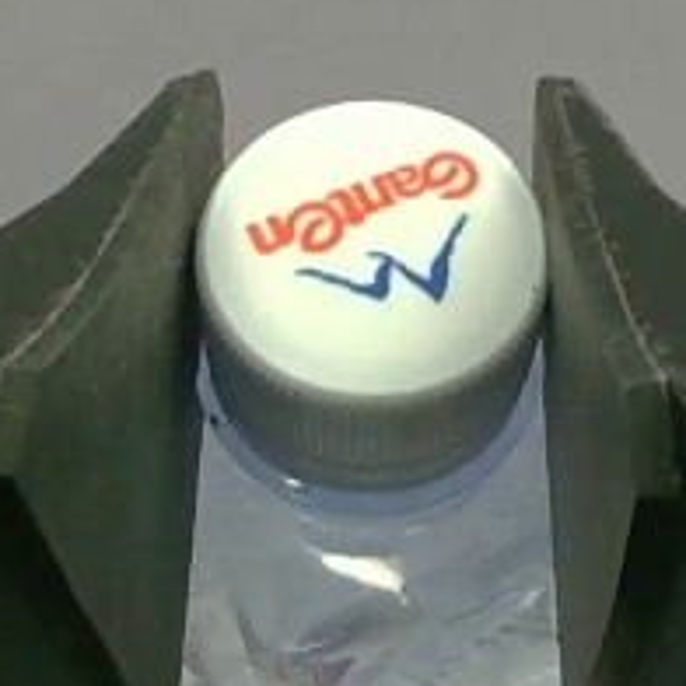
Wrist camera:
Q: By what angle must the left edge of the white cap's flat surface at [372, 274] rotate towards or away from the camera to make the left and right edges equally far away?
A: 0°
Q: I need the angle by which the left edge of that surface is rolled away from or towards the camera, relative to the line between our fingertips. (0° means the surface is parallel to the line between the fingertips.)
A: towards by 3°
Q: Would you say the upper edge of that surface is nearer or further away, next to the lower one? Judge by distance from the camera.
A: further away
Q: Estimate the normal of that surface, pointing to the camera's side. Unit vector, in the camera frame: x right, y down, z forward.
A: [-0.01, -0.41, -0.91]
